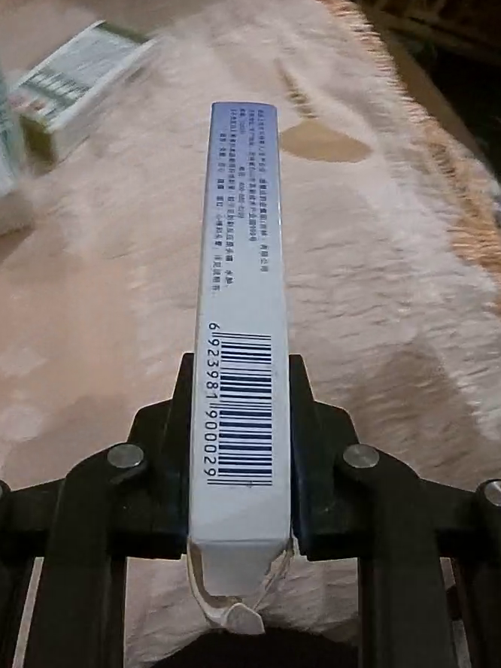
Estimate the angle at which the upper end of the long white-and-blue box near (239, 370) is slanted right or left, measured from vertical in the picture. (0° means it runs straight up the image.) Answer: 1° right
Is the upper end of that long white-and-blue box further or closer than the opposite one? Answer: Further
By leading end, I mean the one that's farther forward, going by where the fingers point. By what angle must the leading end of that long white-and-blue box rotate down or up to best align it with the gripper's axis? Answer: Turn it 44° down
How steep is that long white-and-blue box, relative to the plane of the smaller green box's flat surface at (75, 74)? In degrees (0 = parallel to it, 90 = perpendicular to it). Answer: 2°
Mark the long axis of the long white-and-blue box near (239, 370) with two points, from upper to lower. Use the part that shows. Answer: (244, 103) and (234, 633)
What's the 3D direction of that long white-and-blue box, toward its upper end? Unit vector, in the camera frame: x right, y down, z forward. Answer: x=0.01, y=-0.93, z=0.36
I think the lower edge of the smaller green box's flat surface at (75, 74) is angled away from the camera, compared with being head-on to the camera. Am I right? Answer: No
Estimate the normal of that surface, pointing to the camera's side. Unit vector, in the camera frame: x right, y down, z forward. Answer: x=0.24, y=-0.31, z=-0.92
